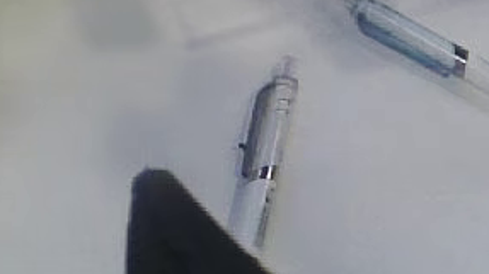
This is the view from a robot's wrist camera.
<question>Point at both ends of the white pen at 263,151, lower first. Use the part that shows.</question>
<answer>239,249 and 288,56</answer>
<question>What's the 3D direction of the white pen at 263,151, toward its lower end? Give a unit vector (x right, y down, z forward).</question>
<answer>(-0.25, 0.89, -0.39)</answer>
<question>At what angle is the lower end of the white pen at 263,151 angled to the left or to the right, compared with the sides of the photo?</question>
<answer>14° left</answer>
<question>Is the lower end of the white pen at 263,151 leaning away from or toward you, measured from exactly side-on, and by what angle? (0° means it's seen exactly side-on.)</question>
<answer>23° toward</answer>
